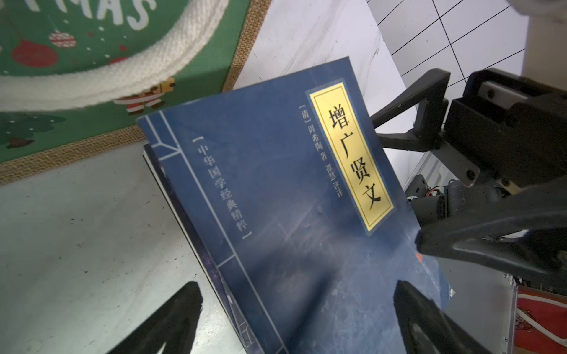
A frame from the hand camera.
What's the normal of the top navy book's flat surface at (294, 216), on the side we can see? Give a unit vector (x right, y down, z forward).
x=0.42, y=-0.13, z=-0.90
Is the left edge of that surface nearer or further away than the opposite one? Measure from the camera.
Nearer.
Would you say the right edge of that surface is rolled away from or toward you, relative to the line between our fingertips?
Away from me.
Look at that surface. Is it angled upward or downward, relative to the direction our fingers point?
Upward.
